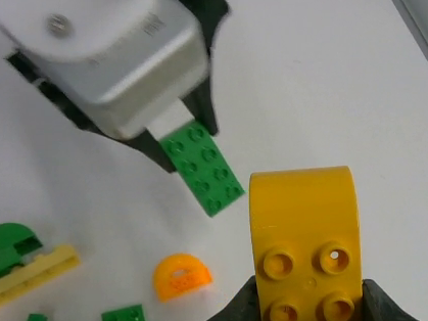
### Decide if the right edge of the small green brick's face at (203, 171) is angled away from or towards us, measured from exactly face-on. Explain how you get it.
Normal (right, down, forward): (0.29, 0.11, -0.95)
Result: Away

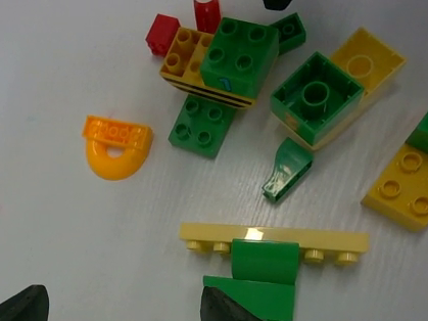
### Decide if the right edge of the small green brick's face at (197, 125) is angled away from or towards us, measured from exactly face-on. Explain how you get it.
Normal (right, down, forward): (-0.15, -0.24, -0.96)
Result: Towards

